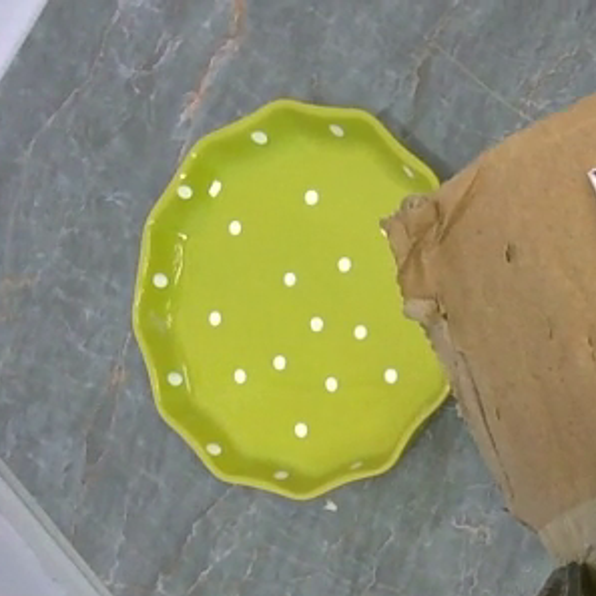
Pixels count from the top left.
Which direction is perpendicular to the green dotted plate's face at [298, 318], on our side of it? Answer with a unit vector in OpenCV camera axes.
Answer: (-0.59, -0.12, -0.80)
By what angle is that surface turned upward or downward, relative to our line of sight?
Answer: Up by 7 degrees
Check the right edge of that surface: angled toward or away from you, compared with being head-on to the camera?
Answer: Toward
